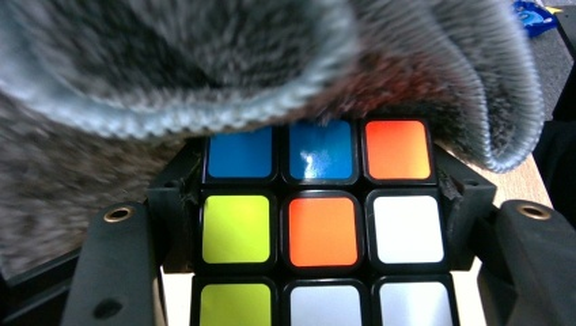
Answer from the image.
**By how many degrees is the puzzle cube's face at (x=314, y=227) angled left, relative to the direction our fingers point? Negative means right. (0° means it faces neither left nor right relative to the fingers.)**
0

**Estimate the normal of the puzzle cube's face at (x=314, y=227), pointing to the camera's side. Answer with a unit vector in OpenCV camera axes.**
[0.00, -0.27, -0.96]

